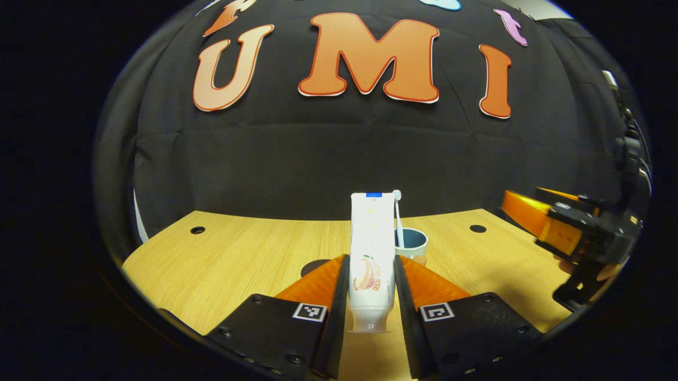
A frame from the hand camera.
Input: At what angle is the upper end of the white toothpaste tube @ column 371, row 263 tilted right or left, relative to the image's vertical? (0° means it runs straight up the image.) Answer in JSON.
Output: {"direction": "right", "degrees": 2}
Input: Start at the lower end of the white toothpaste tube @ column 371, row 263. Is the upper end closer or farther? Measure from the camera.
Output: Farther.
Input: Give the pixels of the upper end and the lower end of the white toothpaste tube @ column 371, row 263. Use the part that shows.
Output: column 373, row 192 and column 368, row 332
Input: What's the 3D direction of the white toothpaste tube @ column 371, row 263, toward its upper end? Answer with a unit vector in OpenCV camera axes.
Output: (0.13, -0.82, 0.56)
